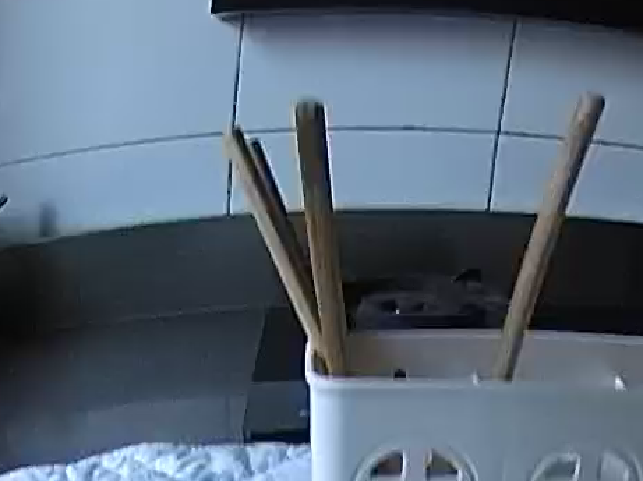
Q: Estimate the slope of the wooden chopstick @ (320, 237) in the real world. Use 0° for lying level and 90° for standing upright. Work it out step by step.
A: Ends: lower (336, 377); upper (310, 98)
Axis, upper to lower (right, down, forward): (0.11, 0.86, 0.50)
Up: (0.00, -0.99, -0.16)
Result: 68°.
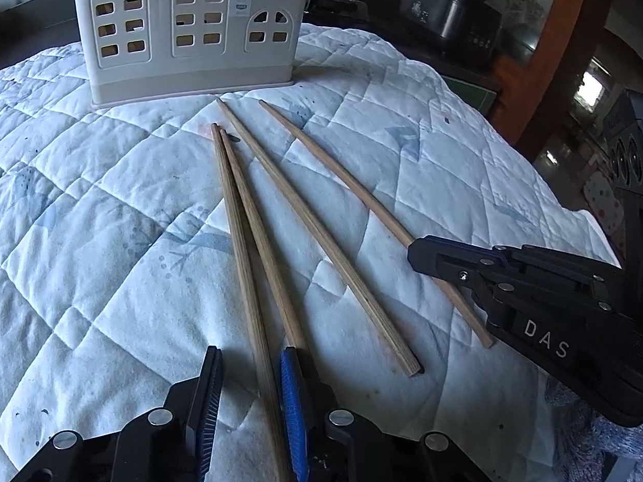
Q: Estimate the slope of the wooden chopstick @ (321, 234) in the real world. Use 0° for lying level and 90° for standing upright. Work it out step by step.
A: Ends: lower (413, 375); upper (216, 101)
Axis, upper to lower (right, down, forward): (0.52, 0.73, -0.44)
Up: (0.25, -0.61, -0.75)
Result: 1°.
